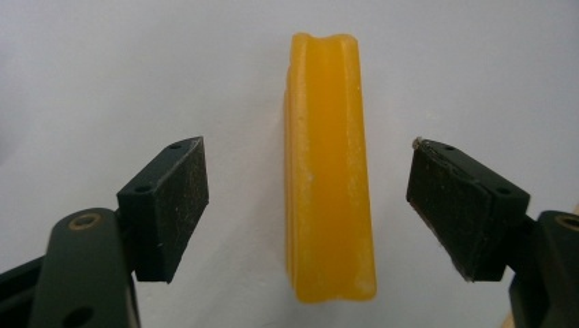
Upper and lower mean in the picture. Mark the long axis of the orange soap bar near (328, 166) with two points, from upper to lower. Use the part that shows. (325, 32) and (330, 302)
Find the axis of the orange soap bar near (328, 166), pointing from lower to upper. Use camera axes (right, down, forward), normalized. x=0.01, y=-0.97, z=0.22
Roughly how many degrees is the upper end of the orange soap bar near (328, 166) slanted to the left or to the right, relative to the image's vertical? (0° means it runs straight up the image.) 1 degree left.
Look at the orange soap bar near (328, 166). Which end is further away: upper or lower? Upper.
